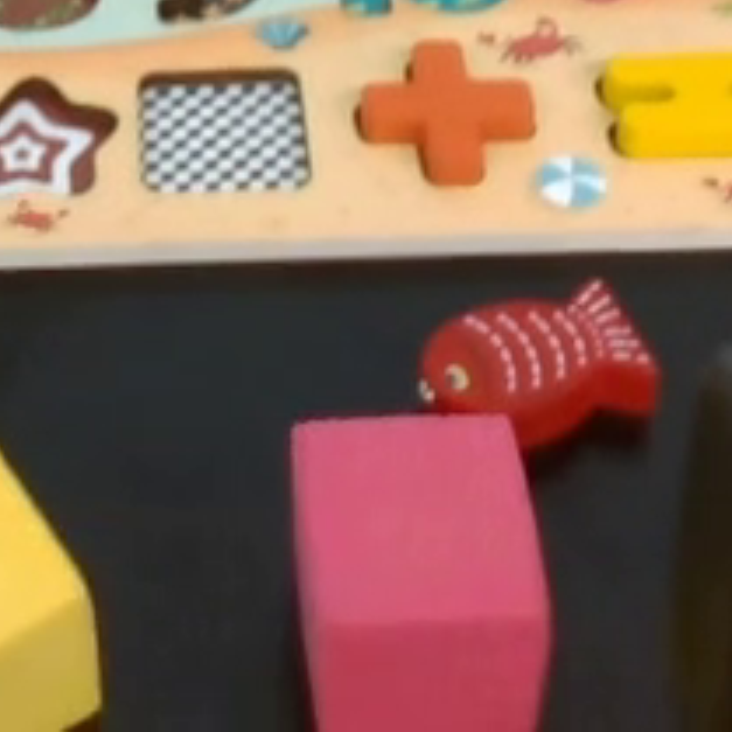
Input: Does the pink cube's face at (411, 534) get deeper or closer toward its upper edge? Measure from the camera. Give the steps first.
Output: Normal (right, down, forward): x=0.04, y=-0.59, z=-0.81
Result: Deeper
